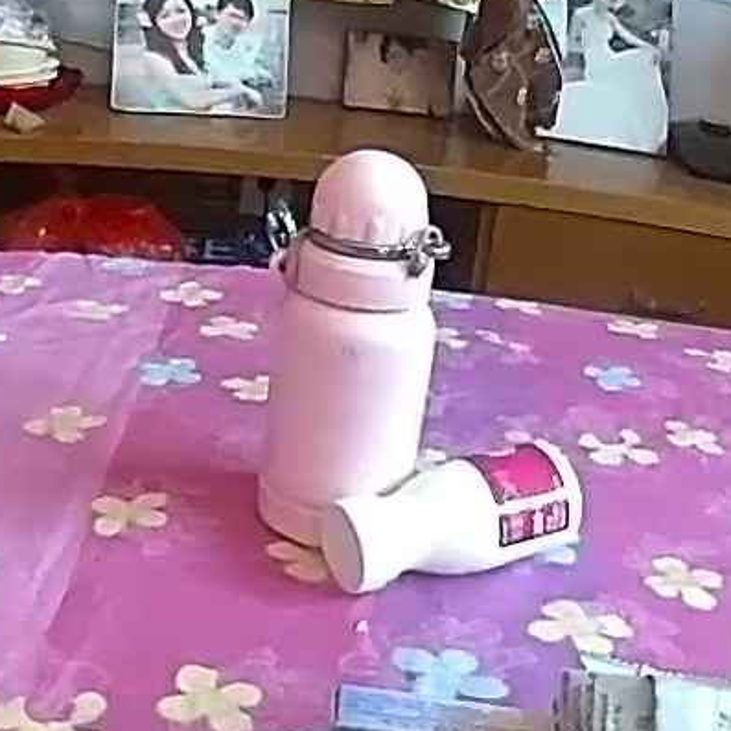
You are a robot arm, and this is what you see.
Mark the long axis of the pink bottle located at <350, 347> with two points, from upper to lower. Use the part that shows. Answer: <381, 149> and <317, 546>
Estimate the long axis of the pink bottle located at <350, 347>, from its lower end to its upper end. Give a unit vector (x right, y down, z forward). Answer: x=0.16, y=-0.95, z=-0.26
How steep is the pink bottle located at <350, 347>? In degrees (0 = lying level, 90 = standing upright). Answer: 83 deg
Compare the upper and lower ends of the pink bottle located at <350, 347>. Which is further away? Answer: lower
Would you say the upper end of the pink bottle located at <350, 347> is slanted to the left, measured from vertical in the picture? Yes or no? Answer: no
